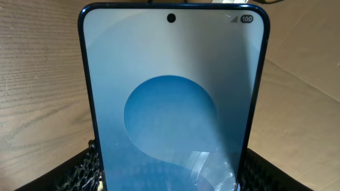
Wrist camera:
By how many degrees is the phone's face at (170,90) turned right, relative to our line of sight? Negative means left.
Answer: -2
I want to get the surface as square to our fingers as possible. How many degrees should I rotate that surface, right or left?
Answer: Turn it right by 1 degree
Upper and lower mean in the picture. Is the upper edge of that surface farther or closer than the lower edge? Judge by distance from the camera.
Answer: Closer
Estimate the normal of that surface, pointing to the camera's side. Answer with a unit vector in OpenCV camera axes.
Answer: (-0.03, 0.29, -0.96)
